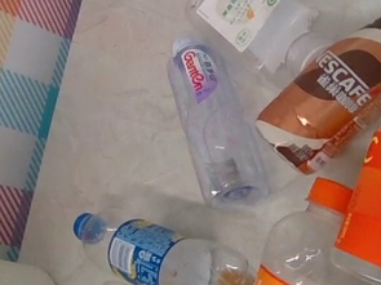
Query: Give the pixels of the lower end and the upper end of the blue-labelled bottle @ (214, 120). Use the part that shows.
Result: (245, 206) and (184, 36)
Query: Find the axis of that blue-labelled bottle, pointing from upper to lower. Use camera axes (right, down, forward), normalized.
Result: (0.26, 0.82, -0.51)
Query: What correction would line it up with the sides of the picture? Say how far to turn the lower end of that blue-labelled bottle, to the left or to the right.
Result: Turn it to the left by 20°
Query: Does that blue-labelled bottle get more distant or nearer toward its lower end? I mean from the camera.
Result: Nearer
